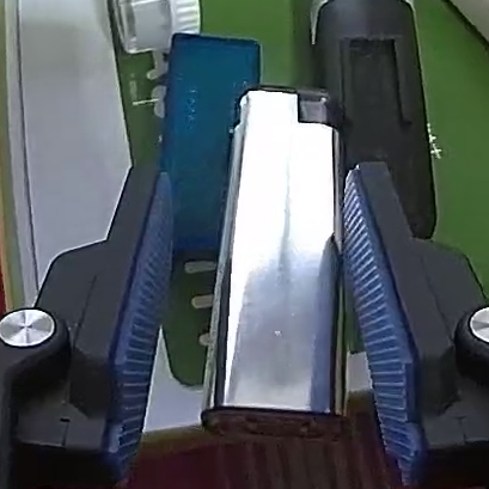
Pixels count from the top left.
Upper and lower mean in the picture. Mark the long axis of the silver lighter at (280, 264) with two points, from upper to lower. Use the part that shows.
(282, 89) and (275, 438)
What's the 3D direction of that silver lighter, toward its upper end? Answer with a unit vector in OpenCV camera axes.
x=0.05, y=-0.80, z=0.60
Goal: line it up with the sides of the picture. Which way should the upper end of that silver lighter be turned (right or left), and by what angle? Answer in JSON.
{"turn": "left", "degrees": 1}
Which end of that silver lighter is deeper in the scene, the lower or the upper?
The upper end
